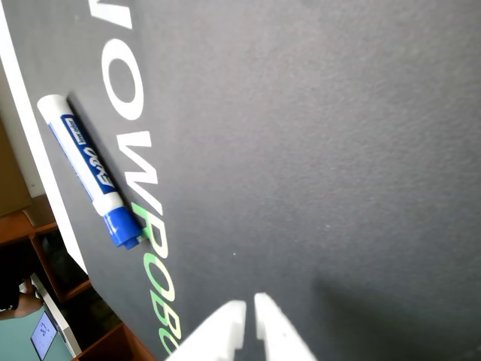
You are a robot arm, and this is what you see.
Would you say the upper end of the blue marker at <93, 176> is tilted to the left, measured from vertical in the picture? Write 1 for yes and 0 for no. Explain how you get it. Ends: upper <48, 95>; lower <133, 247>
Result: 1
